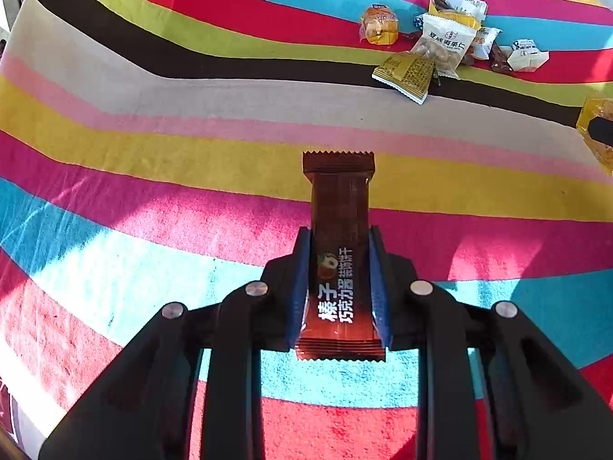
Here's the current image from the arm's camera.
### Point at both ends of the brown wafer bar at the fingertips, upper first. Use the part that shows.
[341, 151] and [337, 362]

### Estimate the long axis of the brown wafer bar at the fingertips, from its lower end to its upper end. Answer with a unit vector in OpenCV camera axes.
(0.07, -0.93, 0.37)

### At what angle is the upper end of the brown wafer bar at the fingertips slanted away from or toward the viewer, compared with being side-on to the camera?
Away from the viewer by 19 deg.

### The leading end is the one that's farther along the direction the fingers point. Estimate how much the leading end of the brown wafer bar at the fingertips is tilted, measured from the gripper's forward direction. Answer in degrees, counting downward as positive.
-40

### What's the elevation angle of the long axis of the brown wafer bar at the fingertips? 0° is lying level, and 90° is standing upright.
7 deg.

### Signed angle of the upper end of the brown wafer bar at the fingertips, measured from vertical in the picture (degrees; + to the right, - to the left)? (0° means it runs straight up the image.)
1

